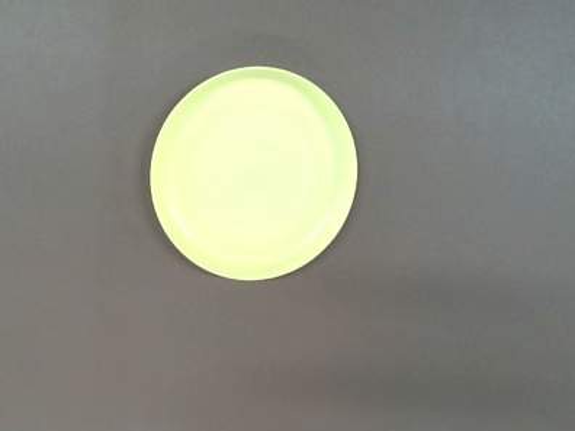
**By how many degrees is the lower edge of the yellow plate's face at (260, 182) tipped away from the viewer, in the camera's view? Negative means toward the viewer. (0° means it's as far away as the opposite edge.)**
6

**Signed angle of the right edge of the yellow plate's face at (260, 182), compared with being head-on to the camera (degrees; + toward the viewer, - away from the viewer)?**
-5

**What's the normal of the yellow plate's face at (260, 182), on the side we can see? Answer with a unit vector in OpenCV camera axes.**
x=0.13, y=0.15, z=-0.98

